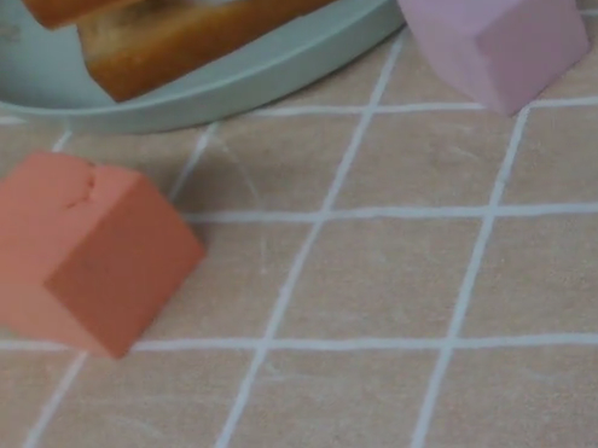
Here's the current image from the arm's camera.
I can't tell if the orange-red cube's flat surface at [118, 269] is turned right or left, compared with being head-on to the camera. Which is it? right
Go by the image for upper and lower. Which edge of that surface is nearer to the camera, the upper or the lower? upper
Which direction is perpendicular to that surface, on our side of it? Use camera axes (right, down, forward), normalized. x=0.74, y=0.22, z=-0.63
